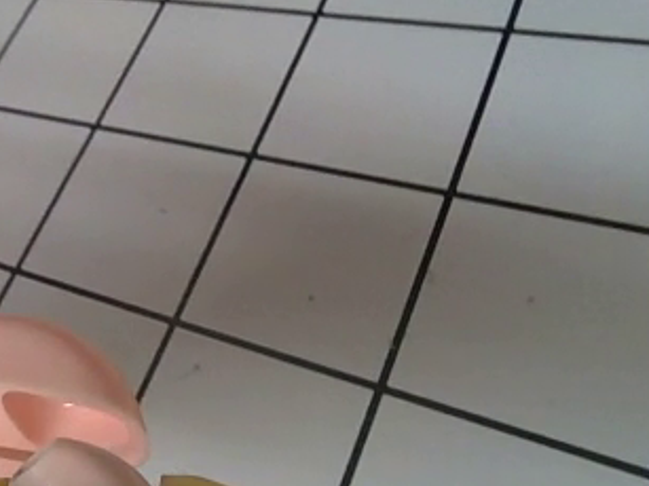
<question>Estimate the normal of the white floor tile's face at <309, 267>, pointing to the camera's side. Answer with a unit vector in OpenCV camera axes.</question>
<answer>x=-0.15, y=-0.49, z=-0.86</answer>
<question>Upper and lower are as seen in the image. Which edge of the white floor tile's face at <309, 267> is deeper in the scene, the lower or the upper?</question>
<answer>The upper edge.</answer>
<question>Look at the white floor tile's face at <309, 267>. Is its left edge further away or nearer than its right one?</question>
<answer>Further away.</answer>
